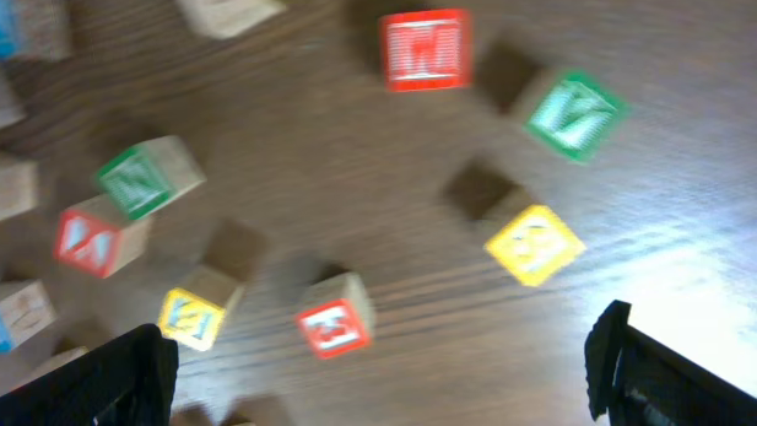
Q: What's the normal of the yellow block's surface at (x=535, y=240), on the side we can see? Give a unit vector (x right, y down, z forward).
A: (-0.06, 0.34, -0.94)
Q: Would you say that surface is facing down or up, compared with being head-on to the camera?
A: down
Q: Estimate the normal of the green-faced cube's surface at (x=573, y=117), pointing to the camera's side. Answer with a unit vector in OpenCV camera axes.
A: (-0.06, 0.32, -0.94)
